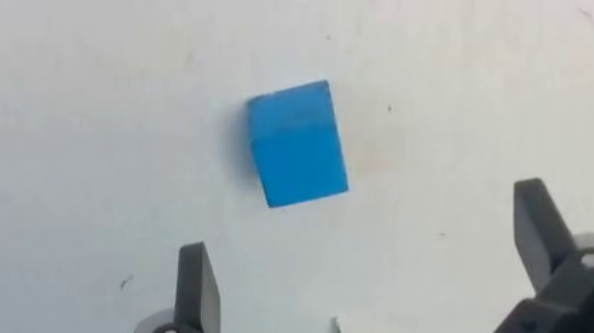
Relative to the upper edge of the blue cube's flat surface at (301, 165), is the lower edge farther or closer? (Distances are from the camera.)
Farther

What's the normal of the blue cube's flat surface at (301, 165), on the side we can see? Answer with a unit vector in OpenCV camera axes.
x=0.06, y=0.53, z=-0.85

